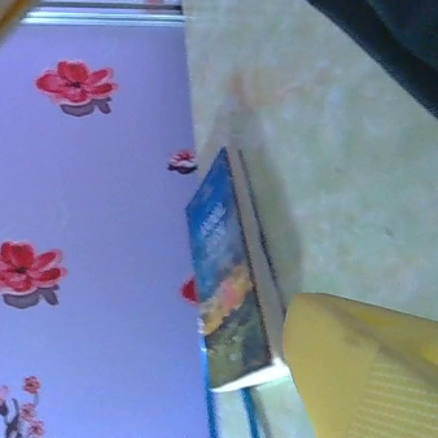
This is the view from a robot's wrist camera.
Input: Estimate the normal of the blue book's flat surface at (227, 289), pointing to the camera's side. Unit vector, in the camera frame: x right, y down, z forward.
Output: [-0.92, 0.00, -0.38]
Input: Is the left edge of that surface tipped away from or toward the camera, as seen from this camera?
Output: Away from the camera
